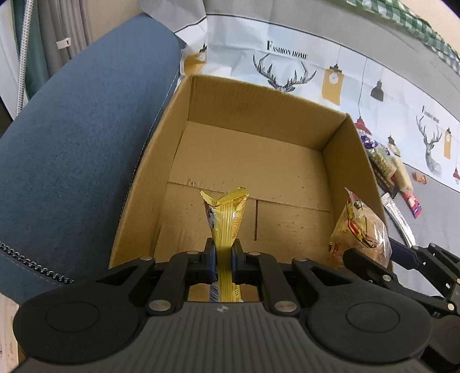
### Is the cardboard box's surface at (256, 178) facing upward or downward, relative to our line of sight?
up

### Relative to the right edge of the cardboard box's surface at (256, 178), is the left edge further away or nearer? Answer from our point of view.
nearer

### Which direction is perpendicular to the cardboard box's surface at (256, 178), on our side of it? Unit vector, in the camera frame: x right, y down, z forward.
(0.18, -0.50, -0.85)

